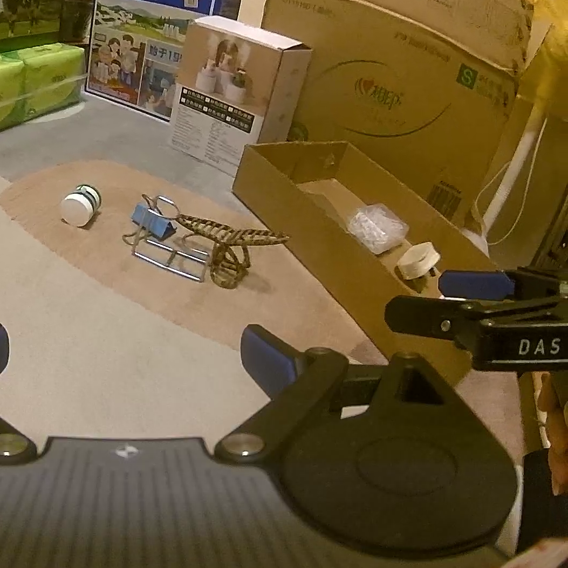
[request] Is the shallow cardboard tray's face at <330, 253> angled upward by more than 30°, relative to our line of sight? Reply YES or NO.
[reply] NO
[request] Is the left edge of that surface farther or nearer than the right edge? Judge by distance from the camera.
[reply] Farther
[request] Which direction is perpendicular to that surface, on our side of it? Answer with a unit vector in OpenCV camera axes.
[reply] (-0.70, 0.25, -0.66)
